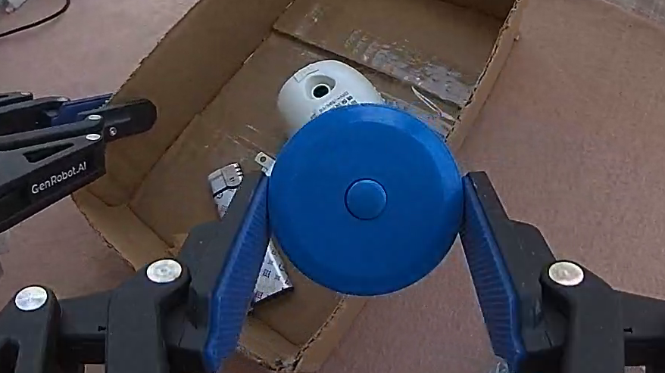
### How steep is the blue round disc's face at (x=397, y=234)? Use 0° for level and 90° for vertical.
27°

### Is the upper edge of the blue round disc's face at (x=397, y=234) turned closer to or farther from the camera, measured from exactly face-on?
closer

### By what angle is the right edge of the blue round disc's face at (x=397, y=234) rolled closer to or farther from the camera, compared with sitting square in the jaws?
closer by 3°

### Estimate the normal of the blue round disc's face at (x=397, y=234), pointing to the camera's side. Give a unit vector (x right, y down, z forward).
x=-0.11, y=0.07, z=-0.99

